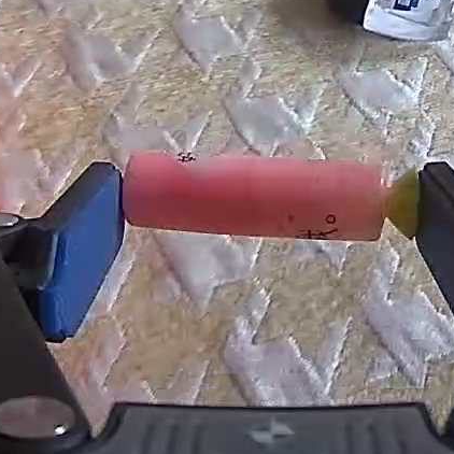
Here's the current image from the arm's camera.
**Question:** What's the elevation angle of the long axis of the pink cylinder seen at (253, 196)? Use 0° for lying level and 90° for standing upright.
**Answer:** 6 degrees.

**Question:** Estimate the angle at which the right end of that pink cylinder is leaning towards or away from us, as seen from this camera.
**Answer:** 4 degrees towards.

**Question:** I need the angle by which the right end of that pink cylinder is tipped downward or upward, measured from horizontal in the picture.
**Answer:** 3 degrees down.

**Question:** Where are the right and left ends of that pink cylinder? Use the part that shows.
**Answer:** (385, 201) and (122, 188)

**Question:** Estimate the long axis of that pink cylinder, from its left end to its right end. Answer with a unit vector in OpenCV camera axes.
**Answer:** (0.99, 0.06, -0.10)

